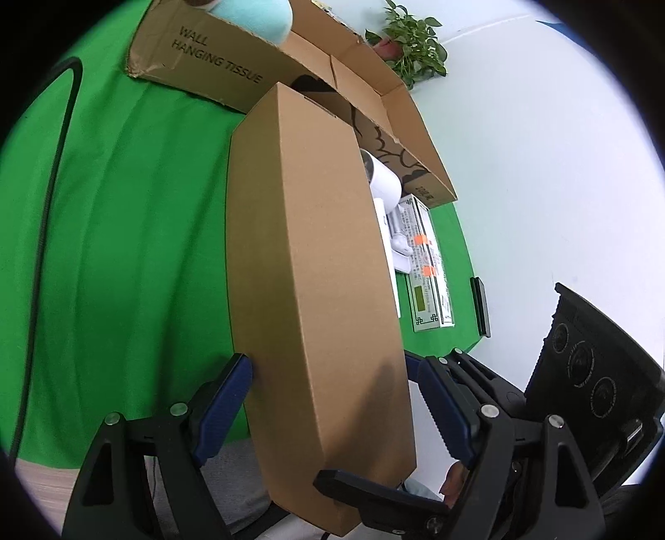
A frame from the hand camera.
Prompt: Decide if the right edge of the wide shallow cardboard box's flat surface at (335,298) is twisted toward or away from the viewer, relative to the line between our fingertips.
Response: Away from the viewer

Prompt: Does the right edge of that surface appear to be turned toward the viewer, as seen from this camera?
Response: No

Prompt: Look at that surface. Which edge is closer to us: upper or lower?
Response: The lower edge

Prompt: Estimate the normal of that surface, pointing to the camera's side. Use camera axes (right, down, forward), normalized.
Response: x=0.68, y=-0.33, z=-0.66

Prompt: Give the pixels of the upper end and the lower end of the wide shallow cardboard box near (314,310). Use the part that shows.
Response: (293,82) and (347,534)

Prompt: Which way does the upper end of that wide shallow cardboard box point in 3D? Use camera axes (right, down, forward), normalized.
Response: x=-0.13, y=-0.95, z=0.29

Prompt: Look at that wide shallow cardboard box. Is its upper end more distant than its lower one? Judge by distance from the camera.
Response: Yes

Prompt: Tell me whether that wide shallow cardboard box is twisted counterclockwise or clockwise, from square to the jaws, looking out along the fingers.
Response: Counterclockwise

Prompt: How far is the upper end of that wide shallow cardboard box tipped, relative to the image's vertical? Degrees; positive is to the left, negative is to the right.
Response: 7

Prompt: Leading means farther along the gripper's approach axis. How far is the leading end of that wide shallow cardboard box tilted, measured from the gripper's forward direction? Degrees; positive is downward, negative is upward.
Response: -62

